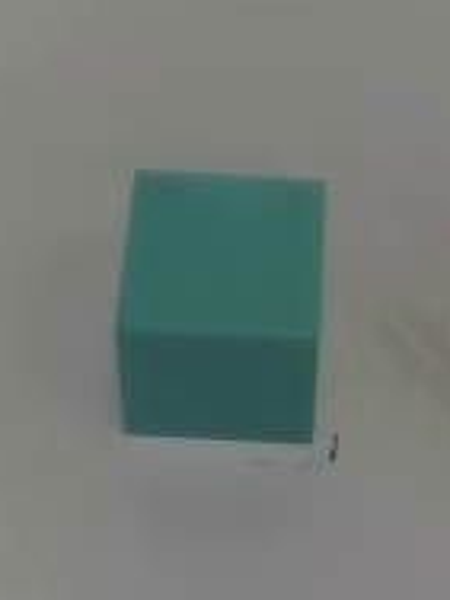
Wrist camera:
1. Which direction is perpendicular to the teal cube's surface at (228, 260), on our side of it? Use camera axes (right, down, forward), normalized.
[-0.02, -0.55, -0.83]
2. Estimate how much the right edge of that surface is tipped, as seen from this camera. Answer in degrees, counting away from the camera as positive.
-1
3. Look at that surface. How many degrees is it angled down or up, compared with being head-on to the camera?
up by 35°
